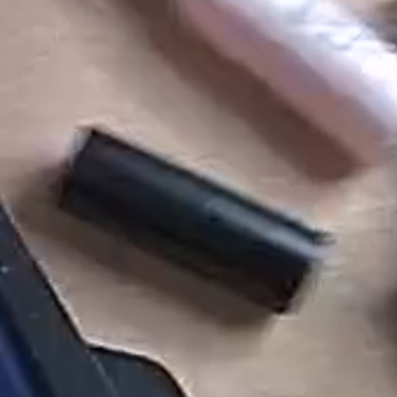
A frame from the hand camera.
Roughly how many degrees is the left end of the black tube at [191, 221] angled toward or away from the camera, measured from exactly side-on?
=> Toward by 4 degrees.
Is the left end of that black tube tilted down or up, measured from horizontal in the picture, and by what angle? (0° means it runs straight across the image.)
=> Up by 25 degrees.
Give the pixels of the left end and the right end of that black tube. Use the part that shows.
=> [68, 162] and [314, 279]
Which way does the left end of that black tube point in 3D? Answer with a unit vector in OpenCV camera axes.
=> [-0.90, -0.43, -0.06]
